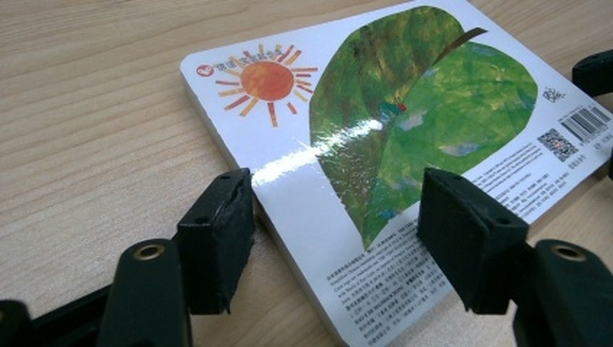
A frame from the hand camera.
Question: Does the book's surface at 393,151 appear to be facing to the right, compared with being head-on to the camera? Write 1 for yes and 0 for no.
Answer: 1

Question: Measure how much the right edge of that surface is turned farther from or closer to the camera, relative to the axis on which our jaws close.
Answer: 10 degrees farther

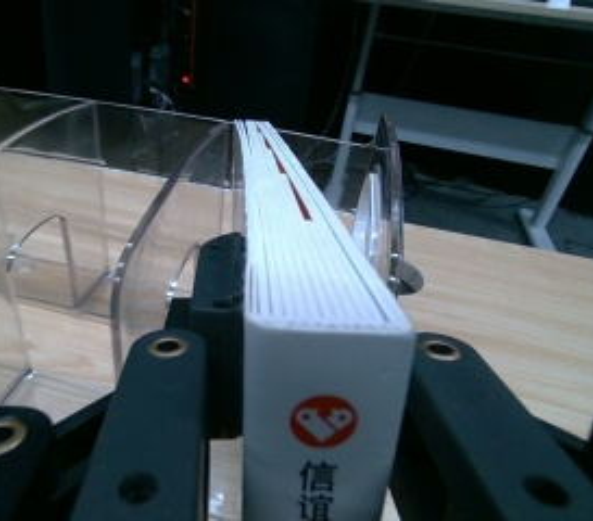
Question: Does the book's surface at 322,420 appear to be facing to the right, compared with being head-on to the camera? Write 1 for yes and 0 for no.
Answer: 1

